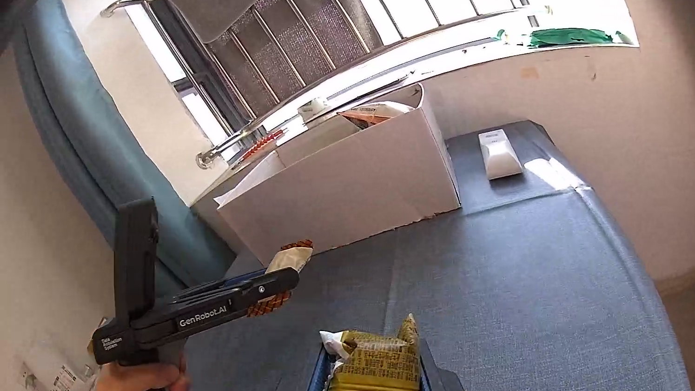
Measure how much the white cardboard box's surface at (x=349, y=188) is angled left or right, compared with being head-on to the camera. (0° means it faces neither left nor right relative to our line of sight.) left by 11 degrees
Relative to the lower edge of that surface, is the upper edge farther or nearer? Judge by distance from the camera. nearer
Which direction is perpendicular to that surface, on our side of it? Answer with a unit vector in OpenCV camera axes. [-0.17, 0.49, -0.86]
